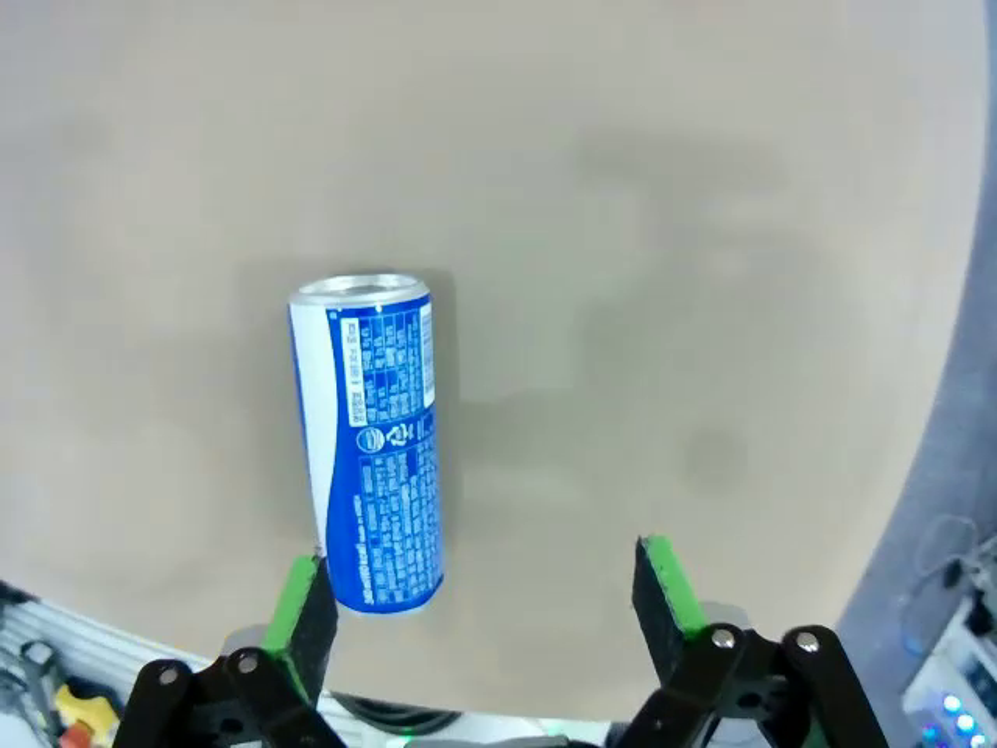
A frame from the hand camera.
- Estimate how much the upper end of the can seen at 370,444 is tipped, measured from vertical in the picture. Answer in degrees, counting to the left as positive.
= 6
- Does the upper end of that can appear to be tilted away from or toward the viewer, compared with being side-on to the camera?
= toward
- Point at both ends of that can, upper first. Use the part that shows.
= 356,275 and 392,612
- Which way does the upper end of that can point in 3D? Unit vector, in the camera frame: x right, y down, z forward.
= [-0.01, -0.95, -0.31]
